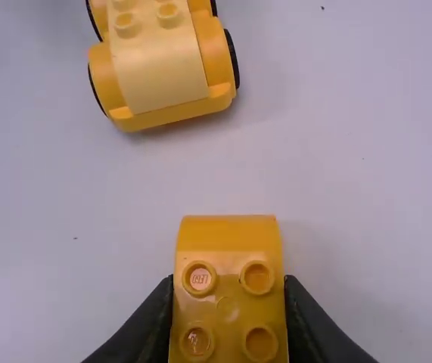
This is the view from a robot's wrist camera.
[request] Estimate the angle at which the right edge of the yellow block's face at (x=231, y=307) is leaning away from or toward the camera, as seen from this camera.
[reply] toward the camera by 1 deg
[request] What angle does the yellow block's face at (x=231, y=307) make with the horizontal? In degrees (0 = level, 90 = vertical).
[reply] 8 deg
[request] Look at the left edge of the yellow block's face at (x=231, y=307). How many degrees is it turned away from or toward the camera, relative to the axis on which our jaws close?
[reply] away from the camera by 1 deg
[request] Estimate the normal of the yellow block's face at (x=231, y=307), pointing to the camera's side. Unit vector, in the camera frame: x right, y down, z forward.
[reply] [-0.07, -0.30, -0.95]
